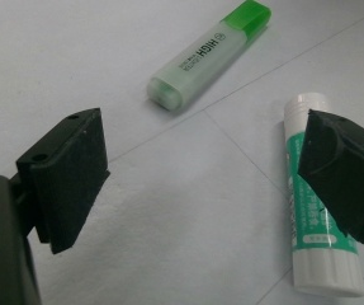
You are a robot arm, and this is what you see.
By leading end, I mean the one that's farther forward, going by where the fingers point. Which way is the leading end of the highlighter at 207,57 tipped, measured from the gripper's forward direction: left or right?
right
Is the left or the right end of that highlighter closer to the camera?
left
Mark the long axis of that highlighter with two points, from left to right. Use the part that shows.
155,105 and 266,4
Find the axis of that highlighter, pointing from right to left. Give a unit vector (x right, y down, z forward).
(-0.59, 0.66, -0.46)
